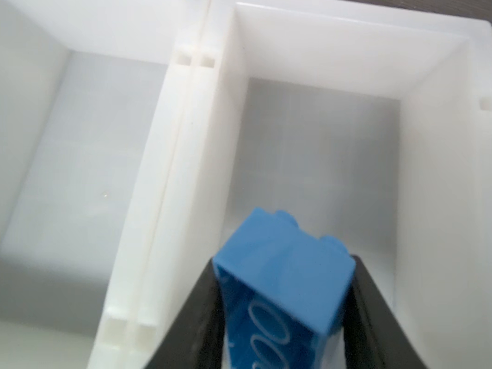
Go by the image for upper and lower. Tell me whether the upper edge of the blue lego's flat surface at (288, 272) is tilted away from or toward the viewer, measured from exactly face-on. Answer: away
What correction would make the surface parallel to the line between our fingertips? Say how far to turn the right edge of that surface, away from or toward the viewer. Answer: turn it toward the viewer by 5 degrees
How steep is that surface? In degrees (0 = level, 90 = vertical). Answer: 34 degrees
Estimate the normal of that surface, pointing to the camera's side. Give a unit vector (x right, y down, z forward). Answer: x=0.00, y=-0.63, z=-0.78
